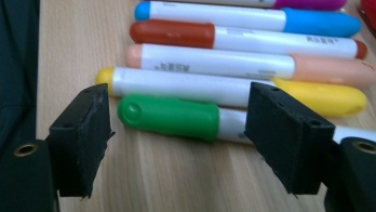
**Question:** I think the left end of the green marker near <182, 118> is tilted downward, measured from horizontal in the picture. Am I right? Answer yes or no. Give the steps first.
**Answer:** Ends: left <118, 107>; right <251, 129>
Result: No

